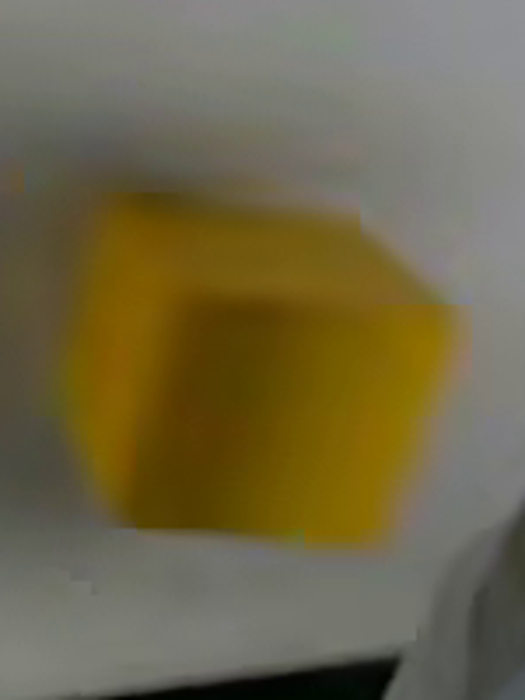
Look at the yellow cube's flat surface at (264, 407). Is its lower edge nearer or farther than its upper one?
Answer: Farther.
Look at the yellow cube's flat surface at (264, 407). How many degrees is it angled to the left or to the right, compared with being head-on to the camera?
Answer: 14 degrees to the right.
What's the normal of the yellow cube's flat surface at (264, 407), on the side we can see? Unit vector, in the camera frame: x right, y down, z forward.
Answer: (0.22, 0.38, -0.90)
